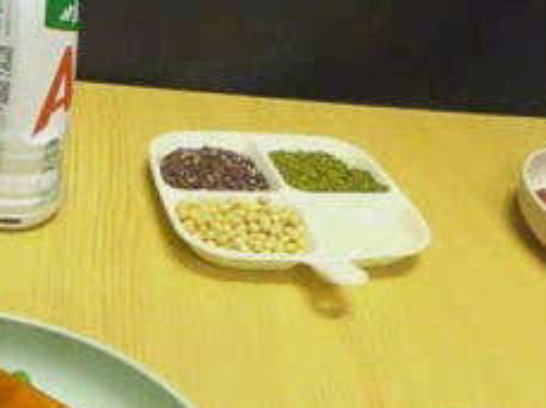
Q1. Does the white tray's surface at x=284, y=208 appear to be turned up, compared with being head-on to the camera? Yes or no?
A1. Yes.

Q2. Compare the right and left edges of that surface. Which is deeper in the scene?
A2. Right.

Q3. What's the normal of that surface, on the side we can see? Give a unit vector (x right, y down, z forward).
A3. x=0.21, y=-0.85, z=-0.49

